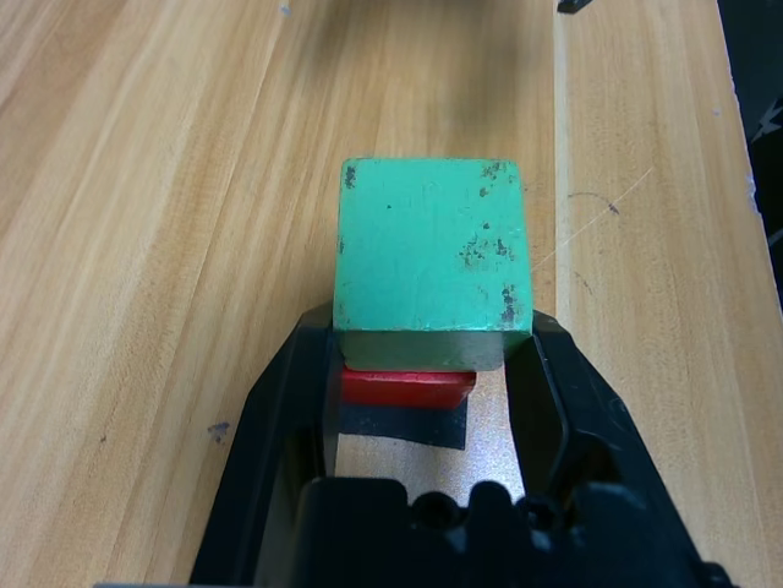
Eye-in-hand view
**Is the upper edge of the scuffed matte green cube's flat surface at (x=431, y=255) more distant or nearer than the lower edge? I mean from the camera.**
more distant

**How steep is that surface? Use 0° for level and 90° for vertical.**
5 degrees

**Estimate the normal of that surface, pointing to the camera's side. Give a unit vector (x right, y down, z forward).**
[0.00, -0.33, -0.95]

